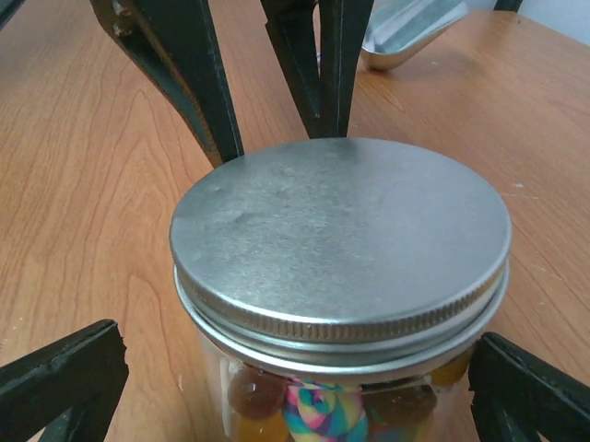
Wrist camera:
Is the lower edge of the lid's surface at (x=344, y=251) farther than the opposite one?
Nope.
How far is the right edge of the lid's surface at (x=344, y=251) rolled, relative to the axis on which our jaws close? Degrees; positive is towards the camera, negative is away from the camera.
5
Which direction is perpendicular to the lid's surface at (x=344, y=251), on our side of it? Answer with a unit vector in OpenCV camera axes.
(-0.09, -0.78, -0.61)
